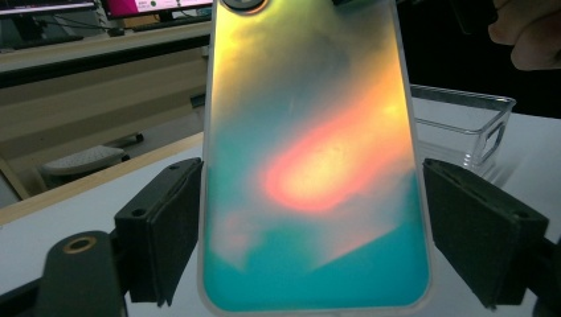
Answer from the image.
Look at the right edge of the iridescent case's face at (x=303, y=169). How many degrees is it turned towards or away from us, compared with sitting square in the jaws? 2° towards.
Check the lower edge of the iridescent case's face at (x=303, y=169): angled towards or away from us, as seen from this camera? Towards.
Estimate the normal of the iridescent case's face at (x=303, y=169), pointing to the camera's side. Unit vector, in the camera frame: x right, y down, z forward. (-0.04, -0.21, -0.98)
